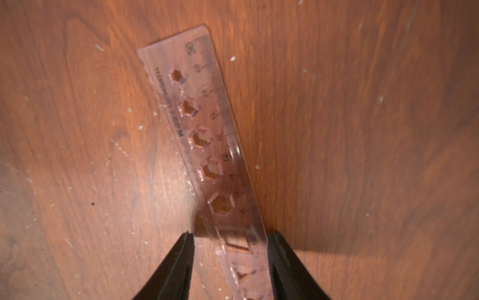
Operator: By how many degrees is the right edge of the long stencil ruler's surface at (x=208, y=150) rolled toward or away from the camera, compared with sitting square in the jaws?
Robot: toward by 6 degrees
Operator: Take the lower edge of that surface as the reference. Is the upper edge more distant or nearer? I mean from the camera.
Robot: nearer
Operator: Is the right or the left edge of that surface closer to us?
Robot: right
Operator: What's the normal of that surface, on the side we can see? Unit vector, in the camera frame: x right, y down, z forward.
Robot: [-0.08, 0.31, -0.95]
